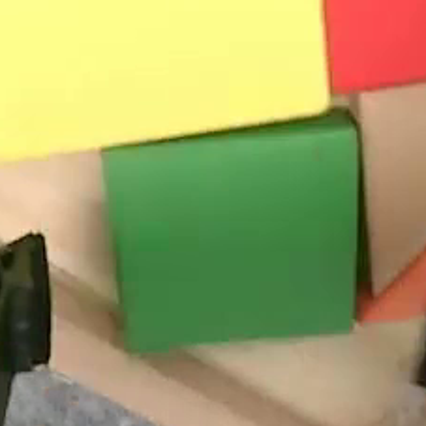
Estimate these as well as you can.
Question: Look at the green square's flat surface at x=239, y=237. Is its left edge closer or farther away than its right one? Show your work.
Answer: Normal (right, down, forward): [0.12, 0.50, -0.86]
Result: Closer.

